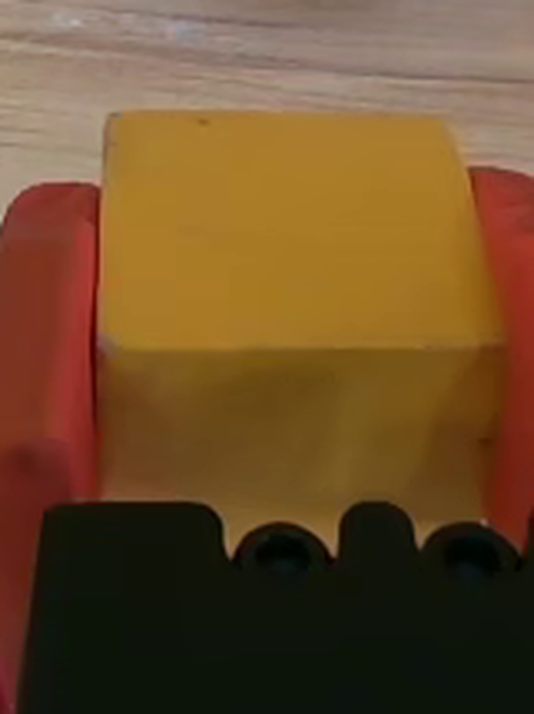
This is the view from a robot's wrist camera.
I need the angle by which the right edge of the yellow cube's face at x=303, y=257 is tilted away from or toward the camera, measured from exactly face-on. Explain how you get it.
Normal (right, down, forward): x=0.05, y=-0.63, z=-0.77
Result: Away by 6 degrees.

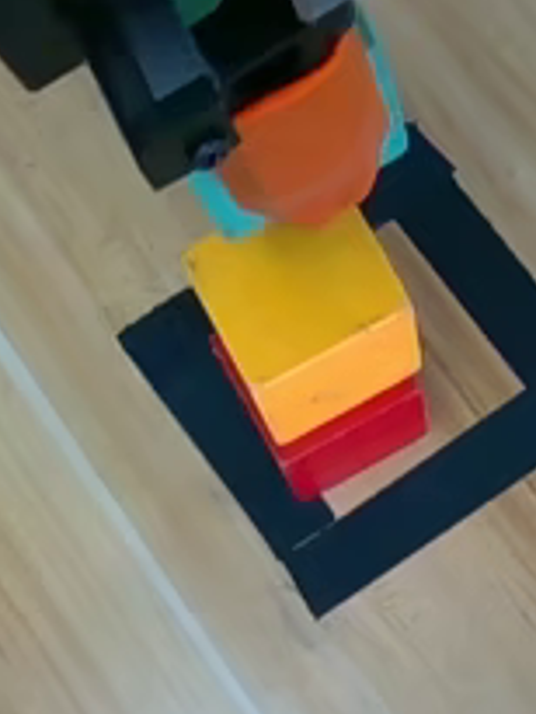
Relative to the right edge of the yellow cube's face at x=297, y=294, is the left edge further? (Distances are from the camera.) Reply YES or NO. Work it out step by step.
Normal (right, down, forward): x=-0.18, y=-0.29, z=-0.94
Result: YES

